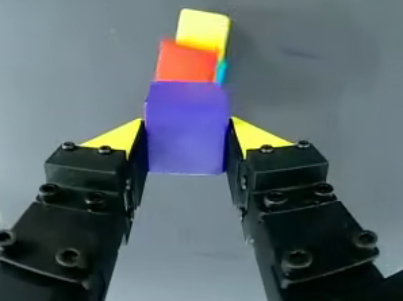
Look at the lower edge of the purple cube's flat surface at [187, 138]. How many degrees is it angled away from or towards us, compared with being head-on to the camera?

Away by 34°.

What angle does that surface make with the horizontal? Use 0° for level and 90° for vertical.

15°.

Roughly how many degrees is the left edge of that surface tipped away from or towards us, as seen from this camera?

Away by 4°.

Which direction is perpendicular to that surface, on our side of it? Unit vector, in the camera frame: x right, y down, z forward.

x=-0.01, y=0.60, z=-0.80

